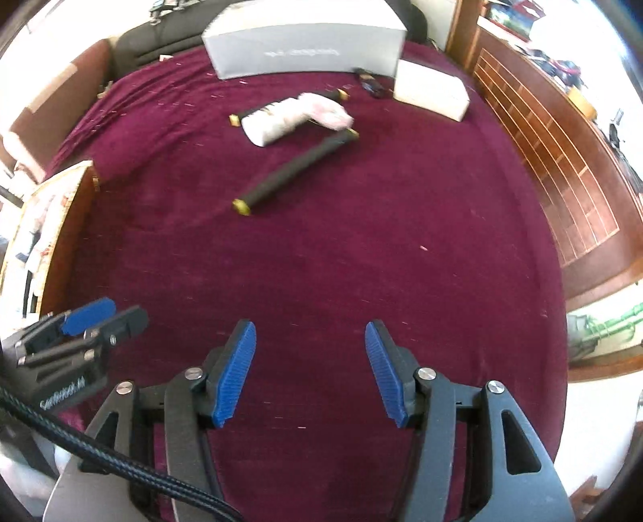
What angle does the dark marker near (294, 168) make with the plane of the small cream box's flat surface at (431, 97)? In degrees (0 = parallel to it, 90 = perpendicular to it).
60°

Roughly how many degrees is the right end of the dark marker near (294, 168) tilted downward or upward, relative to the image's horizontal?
34° up

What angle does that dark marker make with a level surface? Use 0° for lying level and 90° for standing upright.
0°

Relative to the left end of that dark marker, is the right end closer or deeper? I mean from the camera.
deeper

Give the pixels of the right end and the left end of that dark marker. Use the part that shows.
(355, 130) and (236, 211)

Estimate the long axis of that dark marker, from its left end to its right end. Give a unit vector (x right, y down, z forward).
(0.72, -0.64, 0.27)

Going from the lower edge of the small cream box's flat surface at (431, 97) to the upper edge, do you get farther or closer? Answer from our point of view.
closer

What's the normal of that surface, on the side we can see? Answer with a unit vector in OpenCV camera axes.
(-0.27, 0.88, -0.40)

